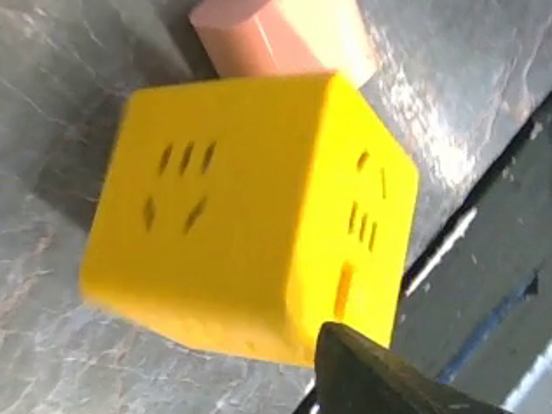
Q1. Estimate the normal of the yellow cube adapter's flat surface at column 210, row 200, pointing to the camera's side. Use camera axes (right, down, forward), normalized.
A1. (-0.45, -0.33, -0.83)

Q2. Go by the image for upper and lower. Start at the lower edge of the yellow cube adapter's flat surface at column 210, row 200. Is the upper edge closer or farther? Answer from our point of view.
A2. Farther

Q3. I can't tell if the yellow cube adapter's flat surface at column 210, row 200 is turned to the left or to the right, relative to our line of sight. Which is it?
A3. Left

